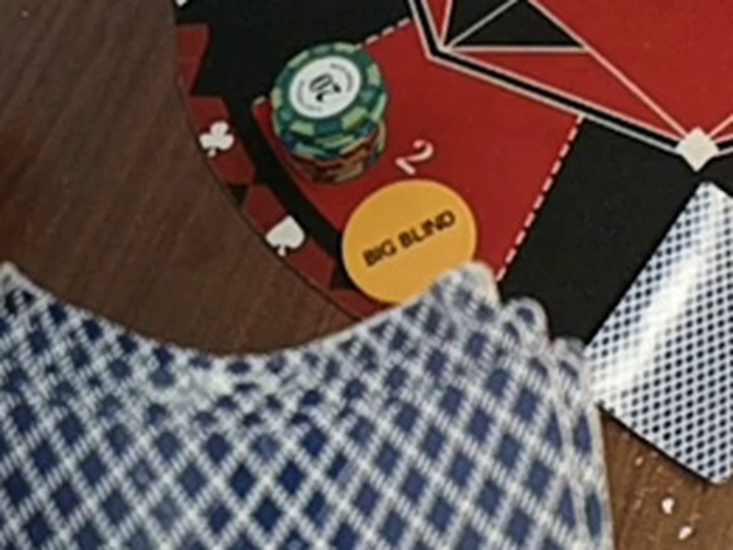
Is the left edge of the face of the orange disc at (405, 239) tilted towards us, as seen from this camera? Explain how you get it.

Normal (right, down, forward): (-0.27, -0.43, -0.86)
Result: nope

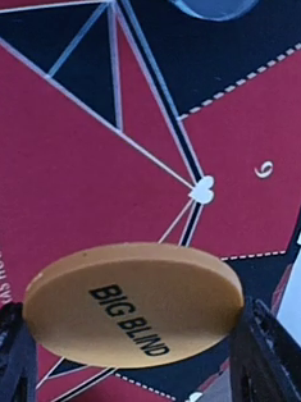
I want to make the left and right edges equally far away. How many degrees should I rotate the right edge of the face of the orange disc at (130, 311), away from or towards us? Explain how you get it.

Normal (right, down, forward): (0.10, 0.67, -0.74)
Result: turn it 6° towards us

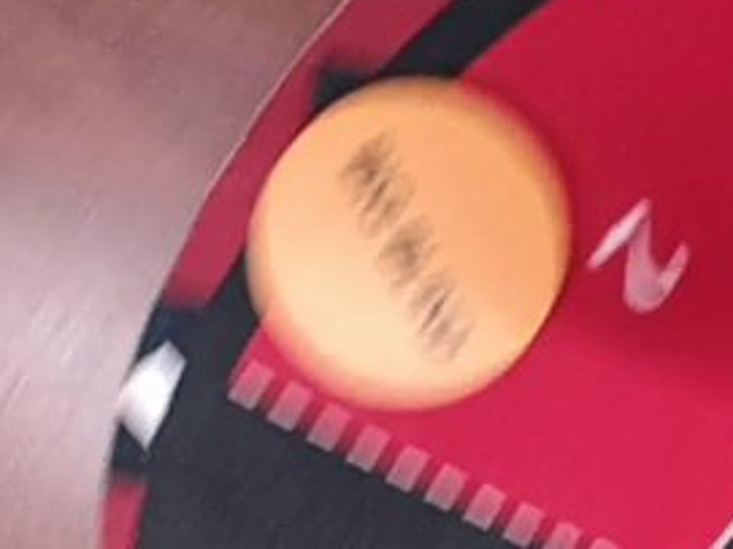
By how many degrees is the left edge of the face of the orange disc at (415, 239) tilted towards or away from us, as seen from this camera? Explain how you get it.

Normal (right, down, forward): (-0.17, 0.27, -0.95)
Result: 7° away from us

